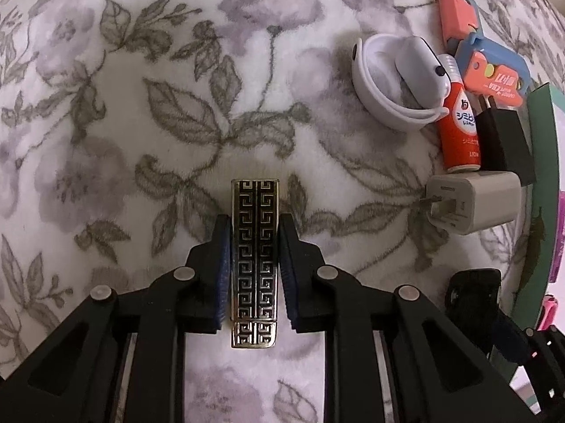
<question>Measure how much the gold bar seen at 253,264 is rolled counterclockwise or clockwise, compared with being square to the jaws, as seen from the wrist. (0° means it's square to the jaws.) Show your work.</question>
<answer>Ends: upper 255,179; lower 251,348
Axis, lower to upper (right, down, forward): x=0.01, y=-1.00, z=0.00
Fingers: x=-0.12, y=-0.46, z=0.88
Result: clockwise by 1 deg</answer>
